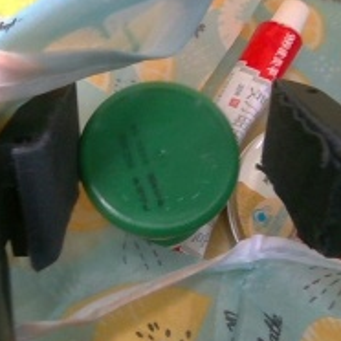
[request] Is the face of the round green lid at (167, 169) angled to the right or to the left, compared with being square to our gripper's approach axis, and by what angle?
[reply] to the right by 2 deg
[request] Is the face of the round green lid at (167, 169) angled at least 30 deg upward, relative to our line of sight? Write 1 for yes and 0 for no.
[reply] 0
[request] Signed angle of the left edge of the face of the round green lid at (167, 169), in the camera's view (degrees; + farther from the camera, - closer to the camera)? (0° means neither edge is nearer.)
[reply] -5
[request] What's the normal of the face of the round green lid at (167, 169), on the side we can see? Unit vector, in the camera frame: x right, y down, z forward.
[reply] x=0.08, y=-0.23, z=-0.97
